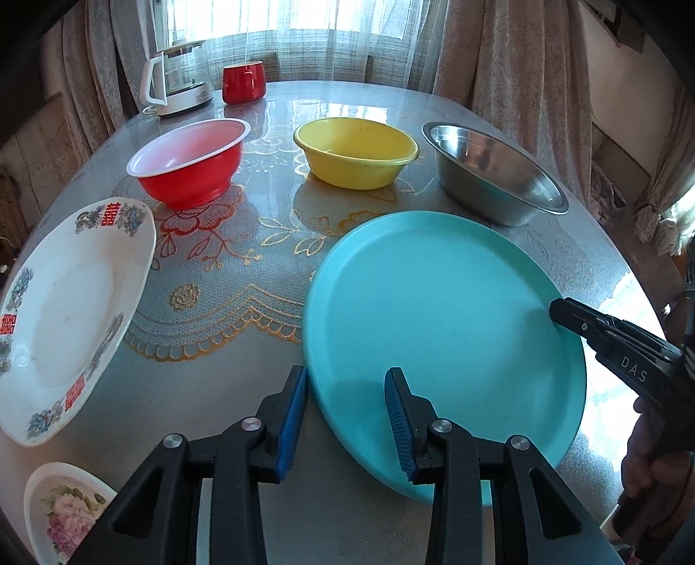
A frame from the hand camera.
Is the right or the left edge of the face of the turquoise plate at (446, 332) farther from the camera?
right
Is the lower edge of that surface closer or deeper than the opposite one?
closer
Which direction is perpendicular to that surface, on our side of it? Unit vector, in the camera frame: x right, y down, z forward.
(0.12, -0.59, -0.79)
